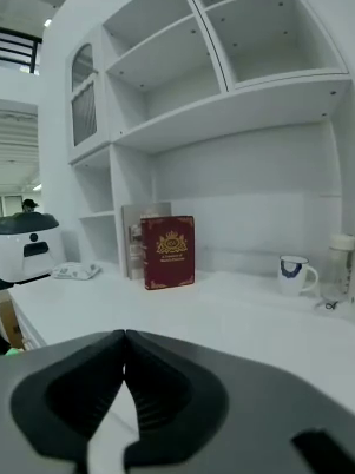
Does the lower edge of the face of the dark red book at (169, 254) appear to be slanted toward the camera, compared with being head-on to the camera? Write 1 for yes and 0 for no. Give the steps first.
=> Normal (right, down, forward): [0.36, 0.10, -0.93]
Result: 0
